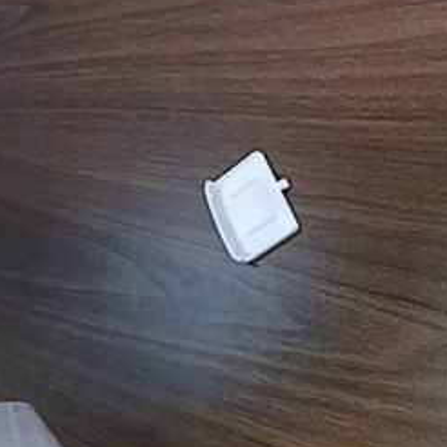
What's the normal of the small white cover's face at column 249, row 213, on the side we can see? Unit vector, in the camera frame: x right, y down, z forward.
[-0.51, -0.27, -0.82]

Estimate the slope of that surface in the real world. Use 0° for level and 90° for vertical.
1°.

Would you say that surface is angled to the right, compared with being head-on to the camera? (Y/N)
N

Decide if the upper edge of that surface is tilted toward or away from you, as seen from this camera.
Away from me.

